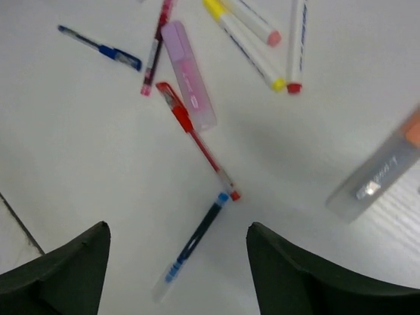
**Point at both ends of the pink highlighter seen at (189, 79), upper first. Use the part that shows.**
(170, 22) and (206, 129)

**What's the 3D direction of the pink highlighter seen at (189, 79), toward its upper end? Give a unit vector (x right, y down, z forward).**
x=-0.31, y=-0.94, z=0.15

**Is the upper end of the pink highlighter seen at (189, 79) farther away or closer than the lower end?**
Farther away

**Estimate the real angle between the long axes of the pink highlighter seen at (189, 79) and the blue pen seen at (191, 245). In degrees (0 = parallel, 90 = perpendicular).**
54 deg

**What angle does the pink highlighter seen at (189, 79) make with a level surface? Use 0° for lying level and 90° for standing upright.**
3 deg

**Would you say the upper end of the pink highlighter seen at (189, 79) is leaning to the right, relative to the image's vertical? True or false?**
False

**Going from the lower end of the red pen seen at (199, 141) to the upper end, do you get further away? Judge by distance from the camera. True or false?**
True

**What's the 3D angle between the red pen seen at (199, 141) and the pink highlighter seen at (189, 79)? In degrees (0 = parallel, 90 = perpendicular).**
16 deg

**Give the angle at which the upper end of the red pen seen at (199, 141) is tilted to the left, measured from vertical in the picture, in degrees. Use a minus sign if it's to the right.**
34

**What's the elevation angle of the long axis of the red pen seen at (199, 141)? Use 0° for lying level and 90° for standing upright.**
2 deg

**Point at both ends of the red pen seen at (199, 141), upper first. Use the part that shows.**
(159, 81) and (238, 199)

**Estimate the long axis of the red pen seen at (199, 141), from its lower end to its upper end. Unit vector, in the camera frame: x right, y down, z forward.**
x=-0.54, y=-0.80, z=0.25

